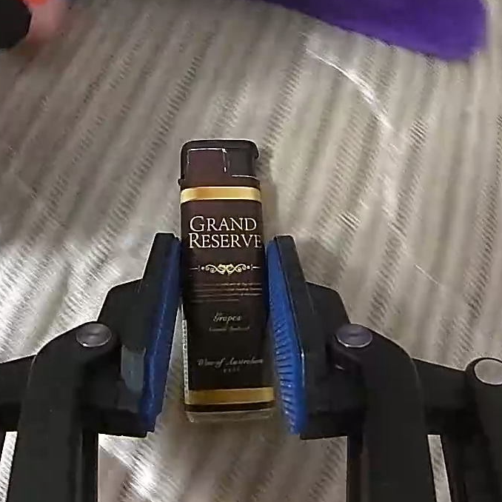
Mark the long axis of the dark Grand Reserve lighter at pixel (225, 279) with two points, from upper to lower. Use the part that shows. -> (218, 139) and (232, 418)
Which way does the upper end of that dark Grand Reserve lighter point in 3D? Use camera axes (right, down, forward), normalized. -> (-0.07, -0.98, 0.19)
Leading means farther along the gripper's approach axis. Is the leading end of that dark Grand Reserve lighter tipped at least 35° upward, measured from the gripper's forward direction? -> yep
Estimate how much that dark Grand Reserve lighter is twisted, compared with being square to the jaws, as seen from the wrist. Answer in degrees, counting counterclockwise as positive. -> 4
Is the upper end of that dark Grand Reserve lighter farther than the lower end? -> yep
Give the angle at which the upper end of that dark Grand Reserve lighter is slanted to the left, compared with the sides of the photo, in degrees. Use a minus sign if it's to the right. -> 3
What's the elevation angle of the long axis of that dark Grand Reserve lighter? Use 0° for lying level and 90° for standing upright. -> 1°
